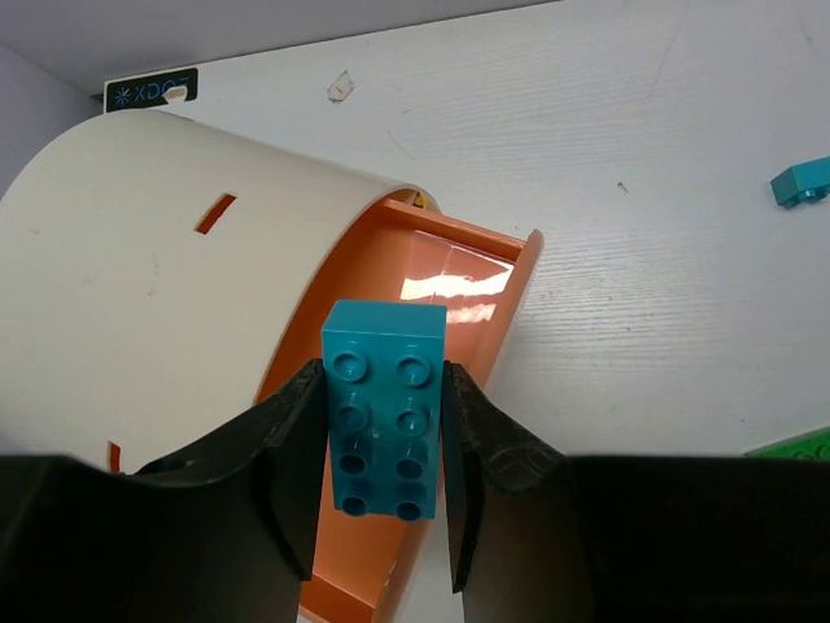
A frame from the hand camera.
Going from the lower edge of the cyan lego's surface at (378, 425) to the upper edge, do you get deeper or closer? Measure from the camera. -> closer
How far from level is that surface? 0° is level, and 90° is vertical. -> 29 degrees
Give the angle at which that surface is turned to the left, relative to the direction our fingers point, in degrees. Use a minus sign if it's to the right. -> 1
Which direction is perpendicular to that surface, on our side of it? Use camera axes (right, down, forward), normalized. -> x=-0.01, y=0.35, z=-0.94
